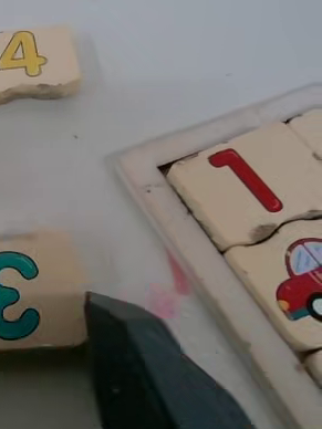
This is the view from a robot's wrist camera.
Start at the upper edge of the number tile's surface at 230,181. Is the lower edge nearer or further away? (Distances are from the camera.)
Nearer.
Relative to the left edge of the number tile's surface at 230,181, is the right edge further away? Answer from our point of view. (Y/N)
Y
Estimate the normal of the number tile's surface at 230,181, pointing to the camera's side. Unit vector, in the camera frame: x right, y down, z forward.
[0.27, -0.51, -0.81]
